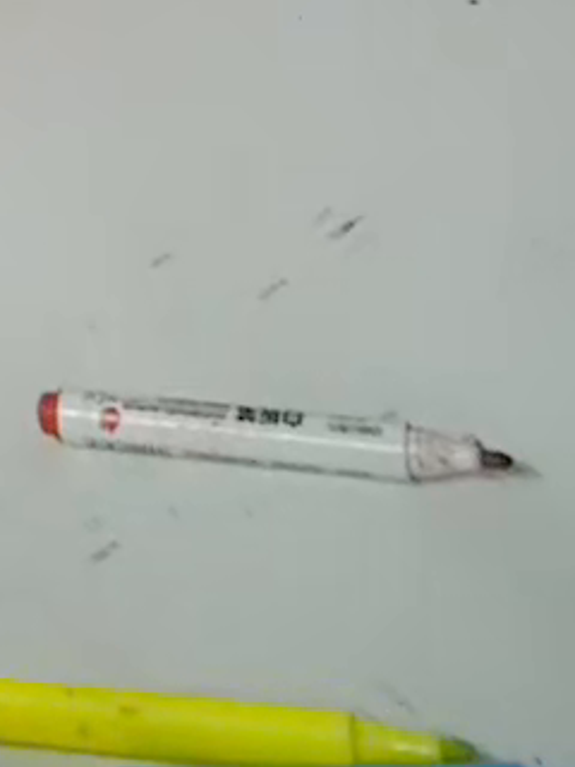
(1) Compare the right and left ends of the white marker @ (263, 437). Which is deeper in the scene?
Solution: The left end.
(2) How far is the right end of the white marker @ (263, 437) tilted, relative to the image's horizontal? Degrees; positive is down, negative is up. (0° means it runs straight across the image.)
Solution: 6
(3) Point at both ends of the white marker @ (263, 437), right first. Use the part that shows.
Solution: (513, 463) and (39, 414)
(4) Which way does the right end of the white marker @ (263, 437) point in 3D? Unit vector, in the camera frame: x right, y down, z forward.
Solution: (0.98, 0.02, -0.18)
